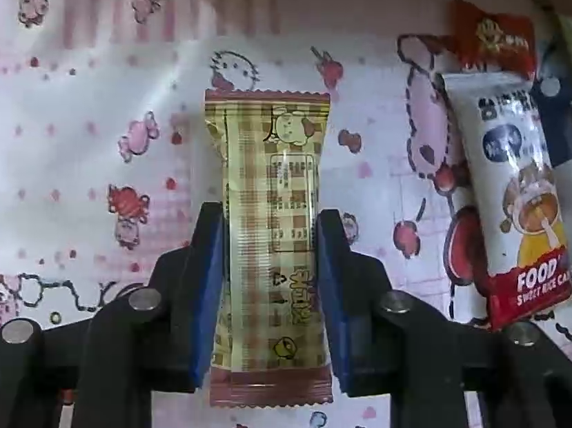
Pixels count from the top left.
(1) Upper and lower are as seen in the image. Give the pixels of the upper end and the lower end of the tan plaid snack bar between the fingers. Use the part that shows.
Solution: (269, 91) and (273, 406)
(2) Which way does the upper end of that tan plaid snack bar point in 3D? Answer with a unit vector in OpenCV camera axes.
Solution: x=-0.02, y=-1.00, z=0.05
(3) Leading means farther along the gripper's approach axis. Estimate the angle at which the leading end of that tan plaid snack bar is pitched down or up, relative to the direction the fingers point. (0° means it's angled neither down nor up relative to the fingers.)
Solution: up by 58 degrees
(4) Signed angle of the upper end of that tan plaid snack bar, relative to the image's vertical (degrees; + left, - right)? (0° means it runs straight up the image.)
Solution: 1
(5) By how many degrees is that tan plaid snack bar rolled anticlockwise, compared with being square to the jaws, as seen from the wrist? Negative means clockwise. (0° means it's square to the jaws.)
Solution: 1
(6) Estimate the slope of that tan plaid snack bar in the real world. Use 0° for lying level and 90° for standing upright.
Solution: 8 degrees
